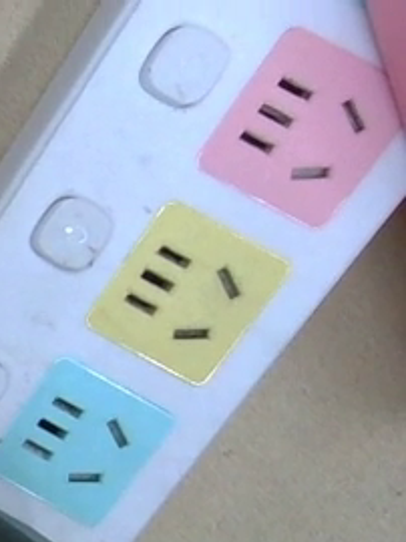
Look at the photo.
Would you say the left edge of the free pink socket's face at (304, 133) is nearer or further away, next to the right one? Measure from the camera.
Nearer
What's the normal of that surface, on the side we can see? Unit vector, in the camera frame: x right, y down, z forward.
[0.45, 0.02, -0.89]
